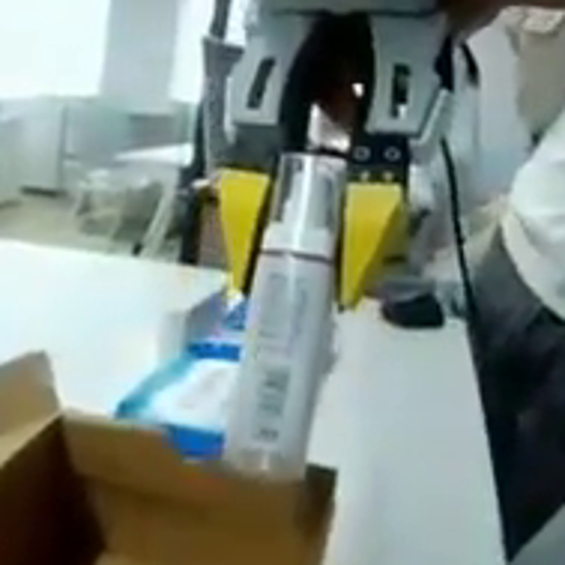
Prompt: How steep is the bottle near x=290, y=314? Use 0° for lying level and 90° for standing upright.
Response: 62°

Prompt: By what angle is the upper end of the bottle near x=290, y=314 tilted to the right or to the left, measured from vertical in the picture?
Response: right by 11°

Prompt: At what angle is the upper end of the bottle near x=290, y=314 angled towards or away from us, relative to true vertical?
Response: away by 27°

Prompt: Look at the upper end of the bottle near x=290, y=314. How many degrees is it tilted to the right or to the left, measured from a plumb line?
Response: right by 2°

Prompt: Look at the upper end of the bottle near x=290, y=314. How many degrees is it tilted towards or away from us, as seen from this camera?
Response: away by 9°

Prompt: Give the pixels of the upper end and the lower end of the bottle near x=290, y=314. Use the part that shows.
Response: x=319, y=153 and x=260, y=475

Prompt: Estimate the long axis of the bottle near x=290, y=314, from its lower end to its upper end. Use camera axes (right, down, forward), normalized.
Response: [0.18, -0.96, 0.20]

